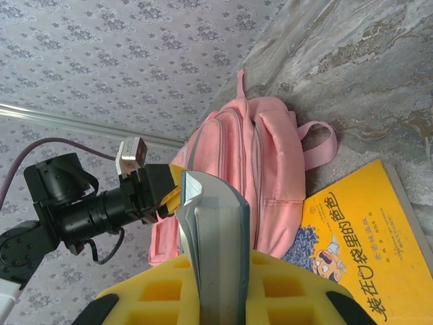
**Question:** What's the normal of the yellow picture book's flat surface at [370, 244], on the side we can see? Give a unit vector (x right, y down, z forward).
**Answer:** x=-0.91, y=-0.14, z=-0.40

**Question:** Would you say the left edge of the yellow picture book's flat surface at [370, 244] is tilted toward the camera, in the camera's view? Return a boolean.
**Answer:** false

